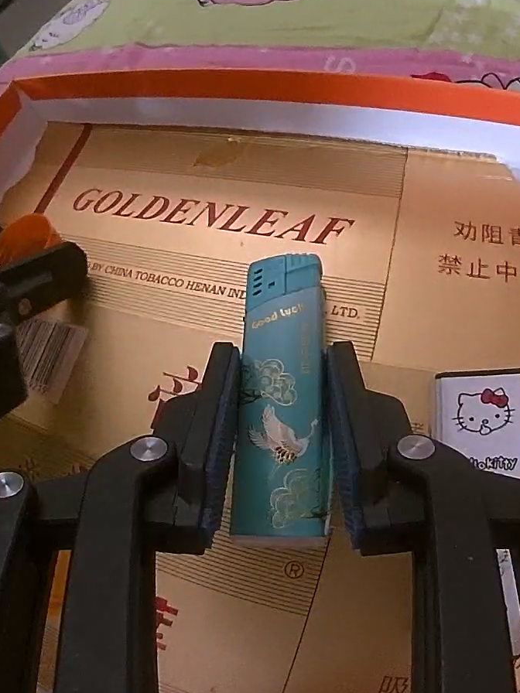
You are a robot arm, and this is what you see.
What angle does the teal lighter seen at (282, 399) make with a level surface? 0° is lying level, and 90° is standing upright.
4°

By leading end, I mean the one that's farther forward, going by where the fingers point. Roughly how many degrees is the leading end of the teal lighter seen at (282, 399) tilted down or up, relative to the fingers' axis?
up by 35°

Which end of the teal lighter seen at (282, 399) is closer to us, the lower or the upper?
lower

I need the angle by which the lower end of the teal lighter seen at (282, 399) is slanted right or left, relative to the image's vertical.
0°

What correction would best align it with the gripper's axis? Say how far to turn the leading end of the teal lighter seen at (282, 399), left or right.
turn it right by 1°

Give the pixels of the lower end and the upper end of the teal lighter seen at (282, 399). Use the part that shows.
(283, 543) and (282, 254)

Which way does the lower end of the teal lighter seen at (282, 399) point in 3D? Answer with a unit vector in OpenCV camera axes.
(-0.02, 0.90, -0.44)

